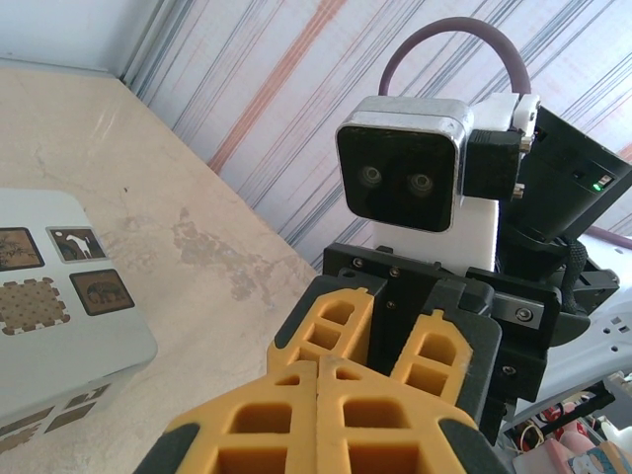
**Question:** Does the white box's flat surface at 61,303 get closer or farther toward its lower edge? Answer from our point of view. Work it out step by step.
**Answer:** Normal (right, down, forward): x=0.65, y=-0.65, z=-0.41
Result: closer

